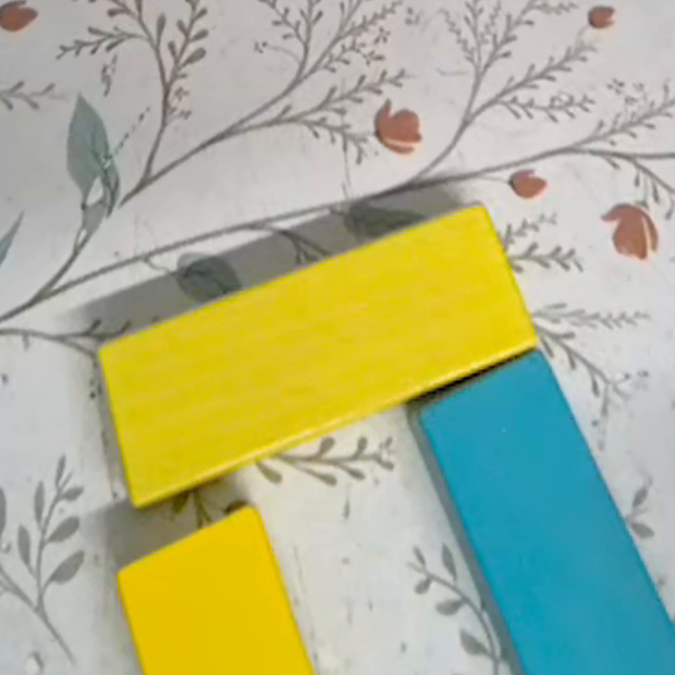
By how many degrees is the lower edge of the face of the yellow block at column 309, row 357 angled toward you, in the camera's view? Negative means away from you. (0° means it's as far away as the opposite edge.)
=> 5
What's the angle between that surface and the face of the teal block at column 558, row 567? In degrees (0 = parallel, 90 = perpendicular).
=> 1 deg
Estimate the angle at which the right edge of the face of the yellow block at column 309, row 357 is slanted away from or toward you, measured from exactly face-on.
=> away from me by 4 deg
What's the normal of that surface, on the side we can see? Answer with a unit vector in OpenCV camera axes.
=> [0.09, -0.10, -0.99]
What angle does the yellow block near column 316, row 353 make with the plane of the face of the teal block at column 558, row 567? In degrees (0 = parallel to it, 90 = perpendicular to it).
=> 0 deg
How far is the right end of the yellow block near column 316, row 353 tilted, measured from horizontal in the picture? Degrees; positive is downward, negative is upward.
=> -23
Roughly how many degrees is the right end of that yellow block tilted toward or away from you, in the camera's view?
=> away from me by 6 deg
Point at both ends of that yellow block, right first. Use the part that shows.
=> column 512, row 269 and column 116, row 438
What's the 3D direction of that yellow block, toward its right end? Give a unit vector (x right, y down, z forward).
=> [0.93, -0.36, 0.12]
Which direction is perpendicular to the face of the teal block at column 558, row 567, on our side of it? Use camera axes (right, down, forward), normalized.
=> [0.08, -0.12, -0.99]
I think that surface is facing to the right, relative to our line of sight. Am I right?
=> yes
